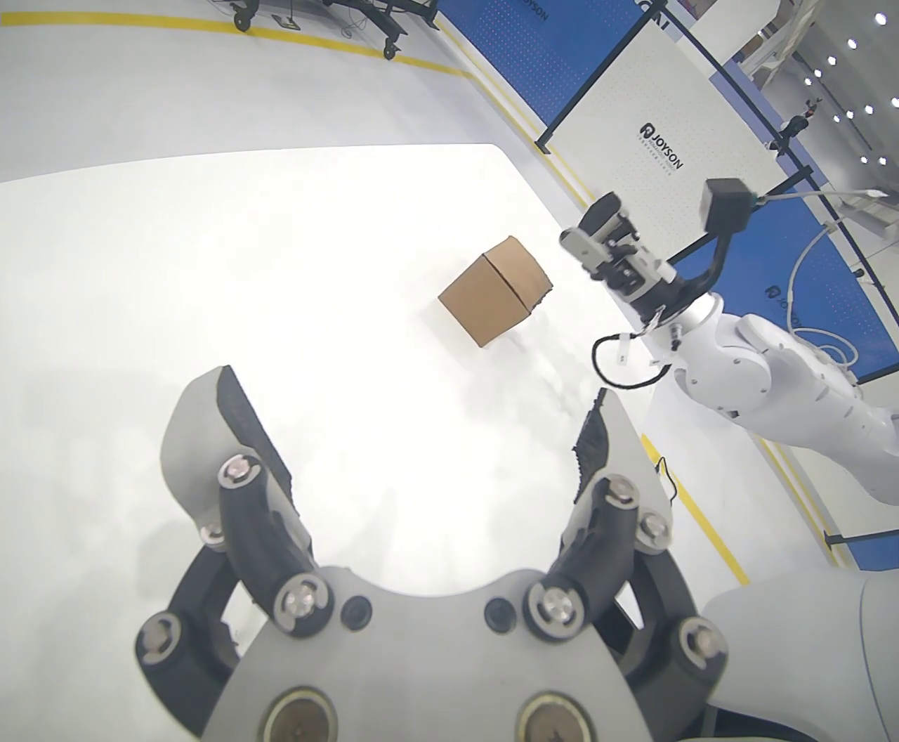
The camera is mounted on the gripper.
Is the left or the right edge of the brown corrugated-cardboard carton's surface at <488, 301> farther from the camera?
Left.

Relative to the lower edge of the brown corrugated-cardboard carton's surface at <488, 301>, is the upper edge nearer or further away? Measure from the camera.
Nearer.

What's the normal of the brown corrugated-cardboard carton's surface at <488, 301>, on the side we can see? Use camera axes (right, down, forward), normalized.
x=-0.41, y=0.54, z=-0.73

